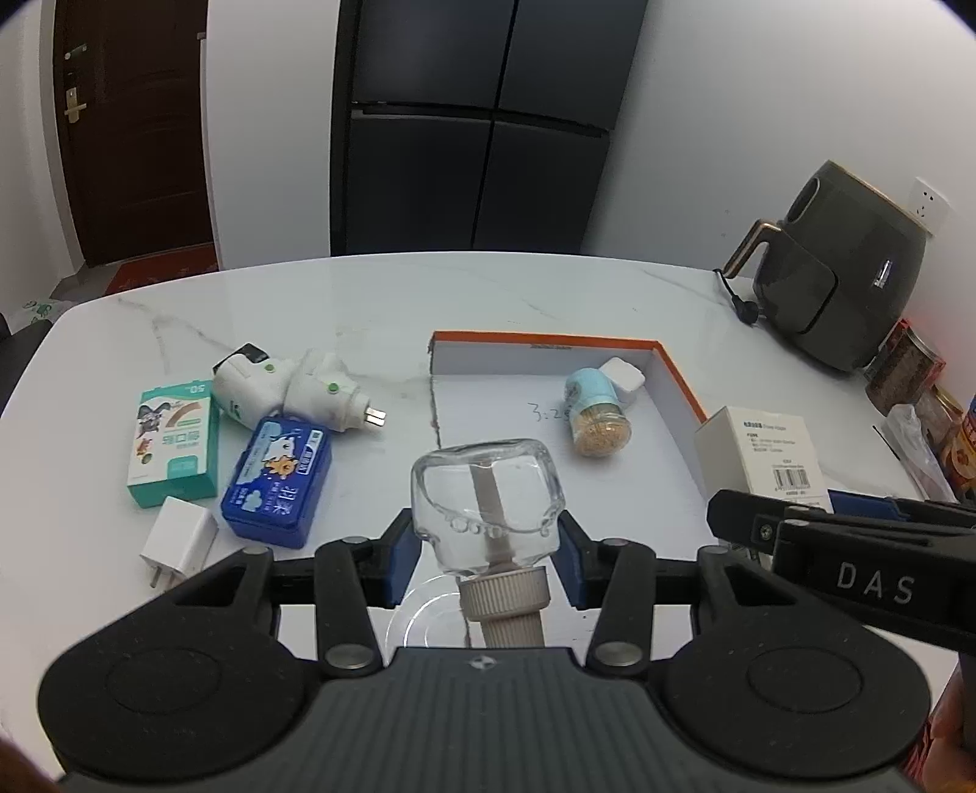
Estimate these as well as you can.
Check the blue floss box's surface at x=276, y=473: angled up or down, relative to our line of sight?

up

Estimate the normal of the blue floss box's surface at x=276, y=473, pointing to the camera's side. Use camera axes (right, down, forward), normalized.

x=0.17, y=-0.71, z=-0.68

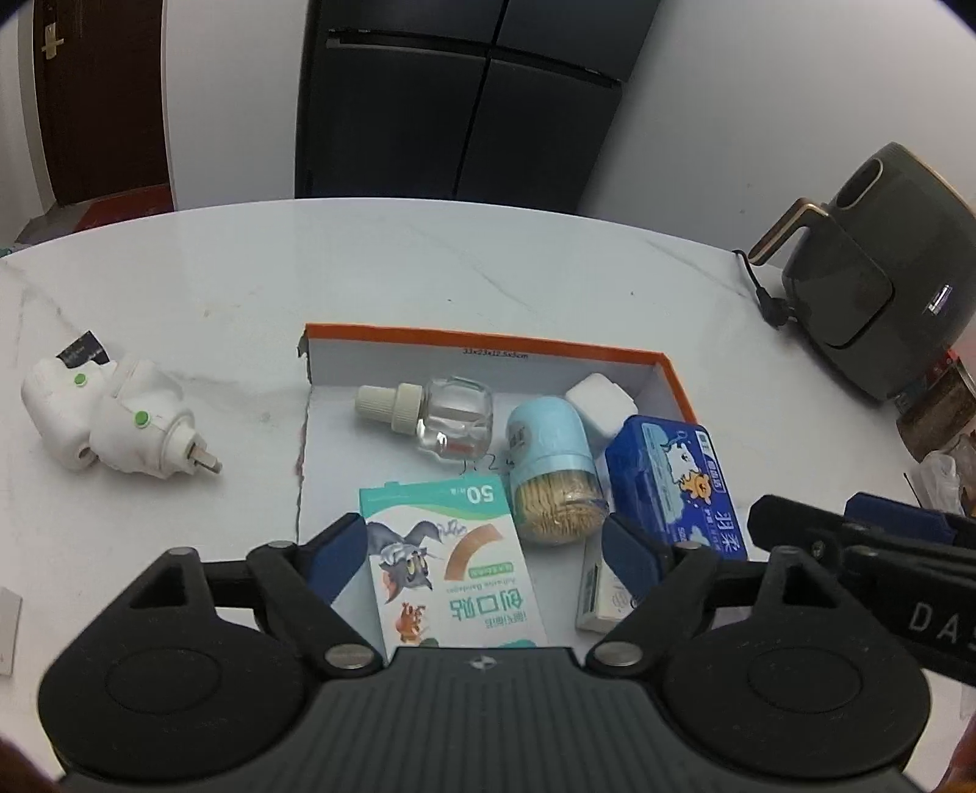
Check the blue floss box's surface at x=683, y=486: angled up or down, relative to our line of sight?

up

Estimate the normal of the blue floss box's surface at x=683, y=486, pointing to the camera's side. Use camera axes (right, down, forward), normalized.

x=0.26, y=-0.63, z=-0.73

